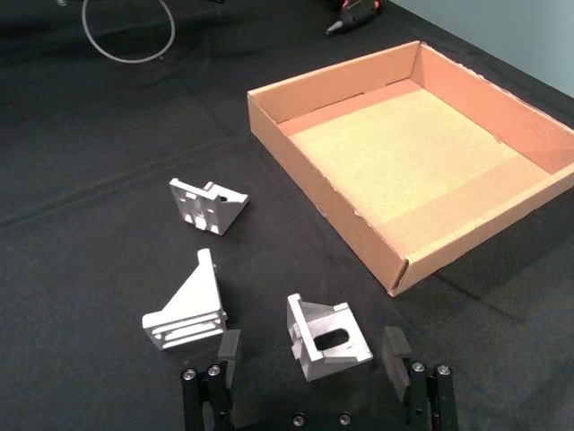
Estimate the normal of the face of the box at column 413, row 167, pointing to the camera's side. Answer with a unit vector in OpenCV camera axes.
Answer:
x=0.02, y=-0.62, z=-0.78
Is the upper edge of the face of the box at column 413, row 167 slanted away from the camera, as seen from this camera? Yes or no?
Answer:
yes
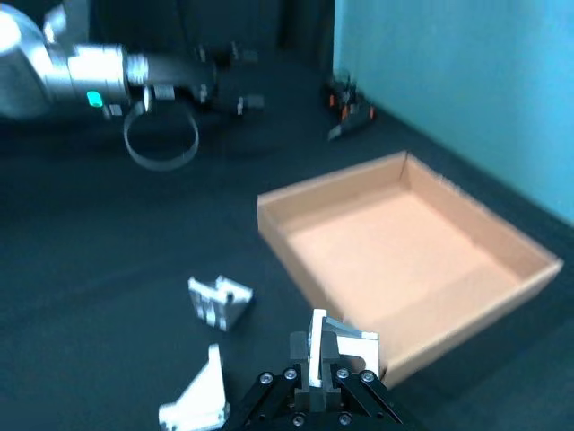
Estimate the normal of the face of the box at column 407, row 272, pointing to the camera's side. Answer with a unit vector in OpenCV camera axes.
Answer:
x=0.04, y=-0.74, z=-0.67
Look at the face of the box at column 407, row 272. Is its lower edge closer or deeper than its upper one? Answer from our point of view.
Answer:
closer
